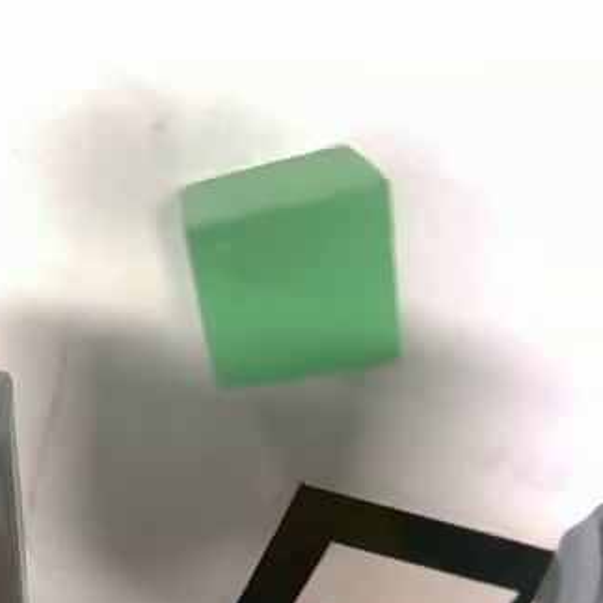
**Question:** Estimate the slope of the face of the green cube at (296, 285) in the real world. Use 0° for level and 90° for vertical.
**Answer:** 1 deg

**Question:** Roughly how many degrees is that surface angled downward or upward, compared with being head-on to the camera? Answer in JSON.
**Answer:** {"direction": "down", "degrees": 20}

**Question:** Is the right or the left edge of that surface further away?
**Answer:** the right edge

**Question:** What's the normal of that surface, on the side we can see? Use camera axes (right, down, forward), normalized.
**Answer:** (0.15, 0.36, -0.92)

